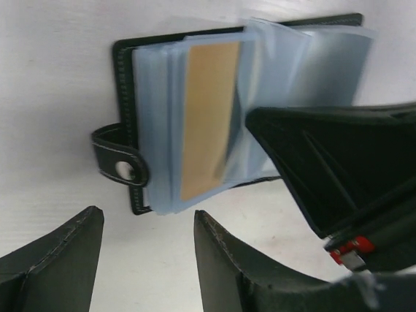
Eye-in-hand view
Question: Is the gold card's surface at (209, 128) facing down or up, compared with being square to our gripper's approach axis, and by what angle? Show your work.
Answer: Normal (right, down, forward): (0.54, 0.39, -0.75)
Fingers: (-0.09, -0.73, 0.68)
Result: Up by 21°.

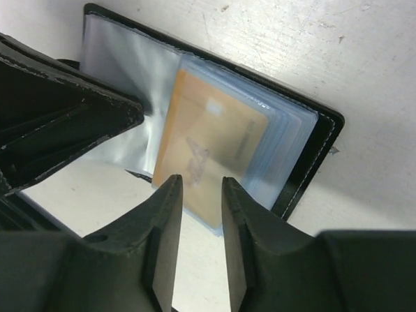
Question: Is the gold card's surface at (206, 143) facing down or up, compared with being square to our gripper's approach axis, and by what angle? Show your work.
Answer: Normal (right, down, forward): (-0.51, 0.41, -0.76)
Fingers: (0.00, -0.79, 0.61)
Result: Up by 24°.

